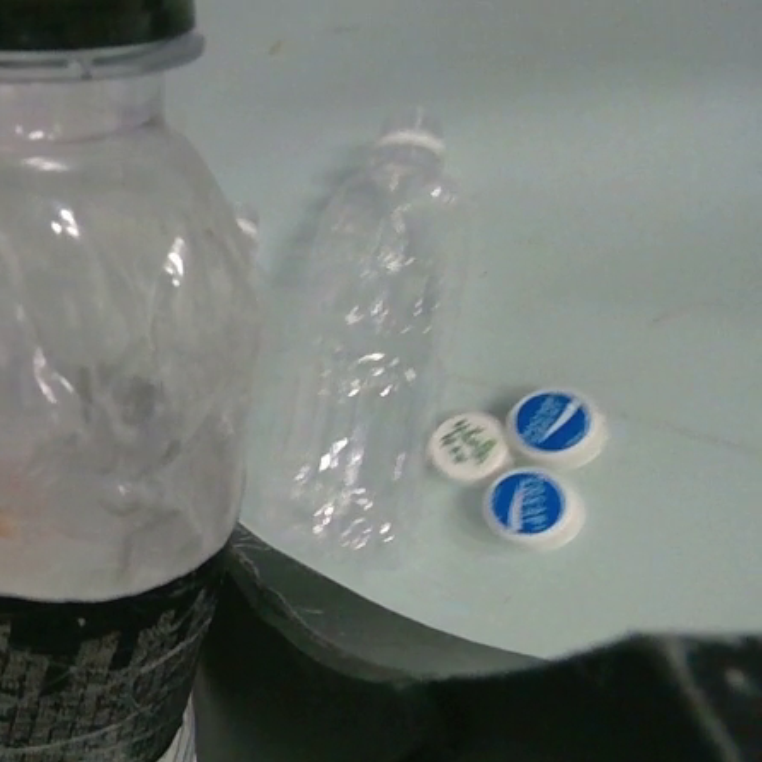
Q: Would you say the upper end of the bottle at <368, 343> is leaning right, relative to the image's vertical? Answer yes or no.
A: yes
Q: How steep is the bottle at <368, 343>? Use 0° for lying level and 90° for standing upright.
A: 0°
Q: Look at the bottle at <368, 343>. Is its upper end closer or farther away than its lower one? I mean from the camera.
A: farther away
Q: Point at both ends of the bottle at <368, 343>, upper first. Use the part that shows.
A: <408, 110> and <330, 559>
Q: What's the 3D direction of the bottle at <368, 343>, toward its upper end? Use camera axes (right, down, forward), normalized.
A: [0.14, -0.93, 0.33]
